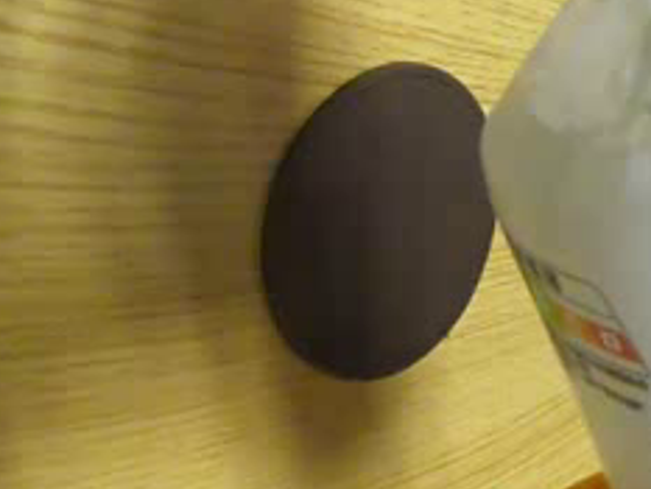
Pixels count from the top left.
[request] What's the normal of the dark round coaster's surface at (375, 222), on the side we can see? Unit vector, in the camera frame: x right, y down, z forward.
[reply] [0.65, 0.22, -0.73]
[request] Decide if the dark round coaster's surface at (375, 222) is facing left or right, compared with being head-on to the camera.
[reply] right
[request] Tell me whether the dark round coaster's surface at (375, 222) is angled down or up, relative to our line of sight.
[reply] down
